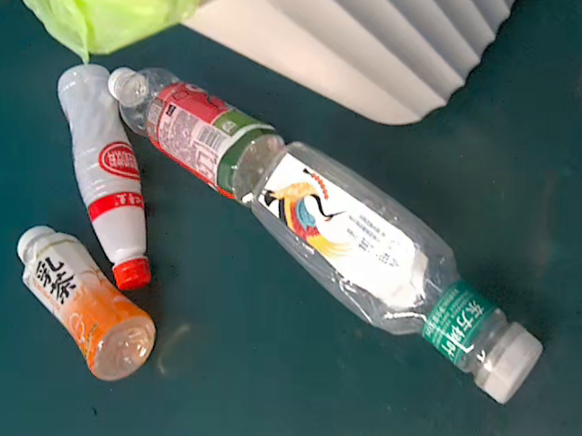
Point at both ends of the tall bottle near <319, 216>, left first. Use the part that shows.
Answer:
<117, 64> and <528, 374>
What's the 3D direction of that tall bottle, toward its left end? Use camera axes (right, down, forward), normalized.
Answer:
[-0.69, -0.50, 0.52]
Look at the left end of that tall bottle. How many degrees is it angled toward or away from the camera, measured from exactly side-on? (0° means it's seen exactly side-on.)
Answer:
Away by 35 deg.
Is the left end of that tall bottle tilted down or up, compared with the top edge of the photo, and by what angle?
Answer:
Up by 37 deg.
